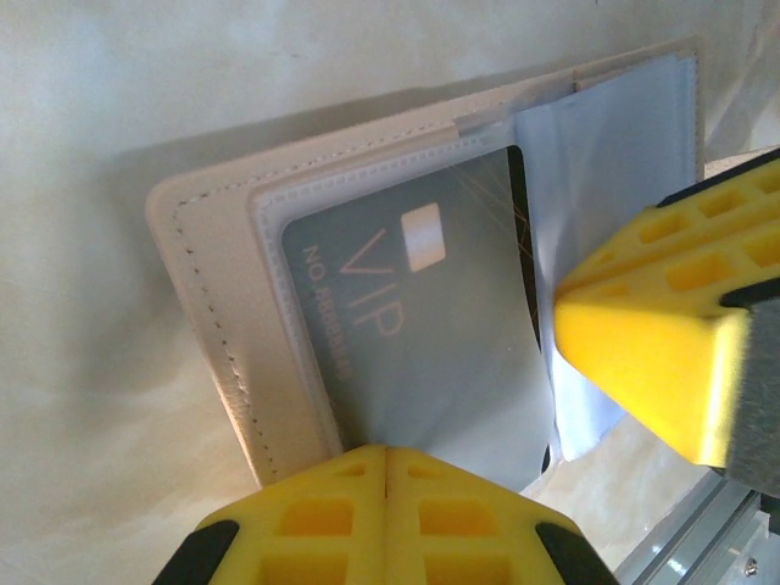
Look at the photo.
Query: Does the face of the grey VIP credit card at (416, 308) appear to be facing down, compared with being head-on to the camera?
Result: yes
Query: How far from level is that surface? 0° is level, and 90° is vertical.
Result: 2 degrees
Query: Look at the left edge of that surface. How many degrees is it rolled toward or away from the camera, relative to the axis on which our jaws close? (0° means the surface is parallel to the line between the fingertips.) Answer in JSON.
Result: {"direction": "toward", "degrees": 33}
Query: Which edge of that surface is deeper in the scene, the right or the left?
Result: right
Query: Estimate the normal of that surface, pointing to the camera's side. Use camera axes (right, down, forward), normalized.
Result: x=0.56, y=0.15, z=-0.81
